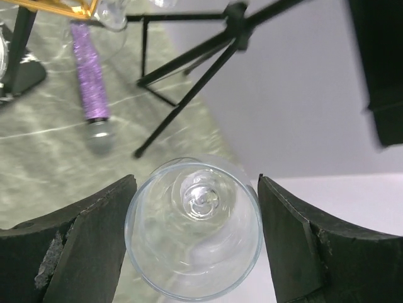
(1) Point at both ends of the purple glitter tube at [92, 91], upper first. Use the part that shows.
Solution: [80, 21] and [103, 153]
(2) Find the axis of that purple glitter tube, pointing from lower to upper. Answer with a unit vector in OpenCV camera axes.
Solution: (-0.21, -0.98, 0.07)
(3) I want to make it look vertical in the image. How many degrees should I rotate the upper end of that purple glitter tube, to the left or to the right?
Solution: turn it to the right by 10 degrees
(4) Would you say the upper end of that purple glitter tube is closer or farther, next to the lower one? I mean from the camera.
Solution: farther
